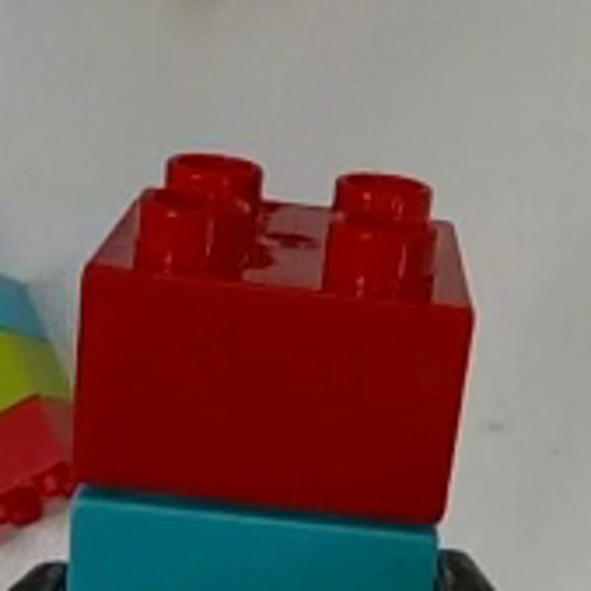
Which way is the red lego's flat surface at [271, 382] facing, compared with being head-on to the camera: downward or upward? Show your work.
Normal (right, down, forward): x=-0.04, y=0.20, z=-0.98
Result: down
